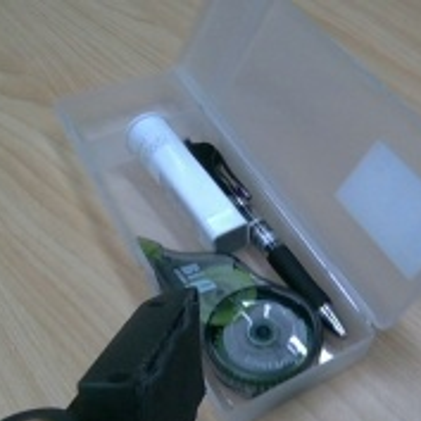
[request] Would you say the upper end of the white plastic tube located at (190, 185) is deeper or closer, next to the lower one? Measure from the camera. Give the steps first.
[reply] Ends: upper (135, 118); lower (240, 246)
Axis, lower to upper (right, down, forward): x=-0.50, y=-0.61, z=0.61
Result: deeper
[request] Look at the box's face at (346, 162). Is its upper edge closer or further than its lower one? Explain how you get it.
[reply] Normal (right, down, forward): x=-0.78, y=-0.10, z=-0.61
Result: further
